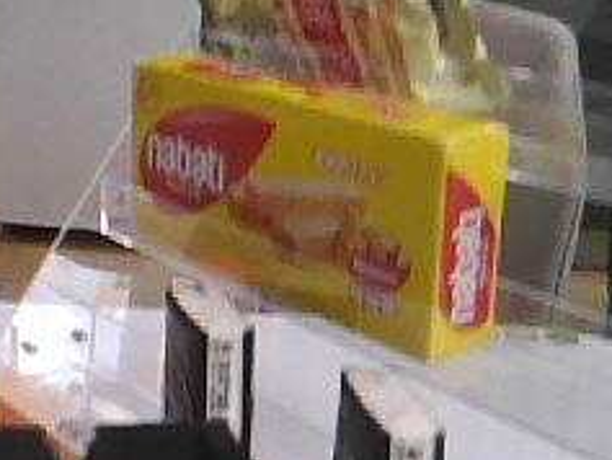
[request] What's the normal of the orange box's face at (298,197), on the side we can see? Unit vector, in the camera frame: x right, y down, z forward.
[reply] (-0.71, 0.16, -0.69)
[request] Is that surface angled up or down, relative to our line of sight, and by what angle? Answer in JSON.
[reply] {"direction": "down", "degrees": 12}
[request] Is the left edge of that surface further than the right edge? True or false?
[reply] true
